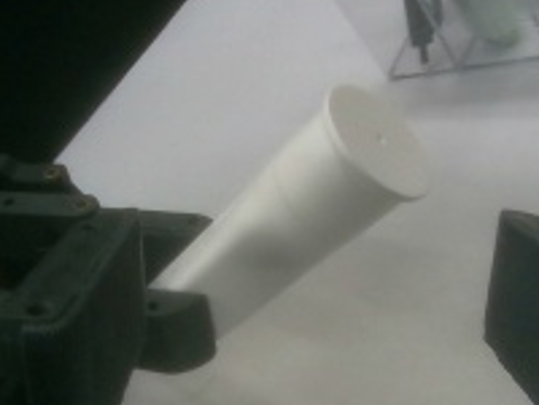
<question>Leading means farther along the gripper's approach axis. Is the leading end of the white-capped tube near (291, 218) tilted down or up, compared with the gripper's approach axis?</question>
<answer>Down.</answer>
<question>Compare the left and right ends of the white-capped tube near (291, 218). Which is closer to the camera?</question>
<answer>The right end.</answer>
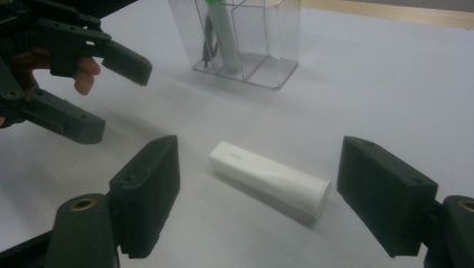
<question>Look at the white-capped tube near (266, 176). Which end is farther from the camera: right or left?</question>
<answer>The left end.</answer>
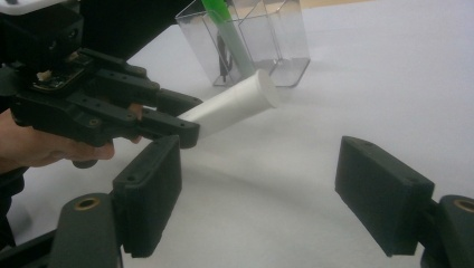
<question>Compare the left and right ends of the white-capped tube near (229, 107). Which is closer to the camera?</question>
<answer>The right end.</answer>
